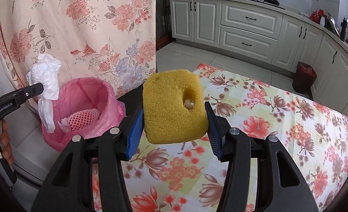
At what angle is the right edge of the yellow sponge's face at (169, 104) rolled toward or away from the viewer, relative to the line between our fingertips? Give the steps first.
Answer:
Normal (right, down, forward): [-0.07, -0.39, -0.92]
Line between the fingertips: [1.00, 0.00, 0.00]
Result: 4 degrees toward the viewer
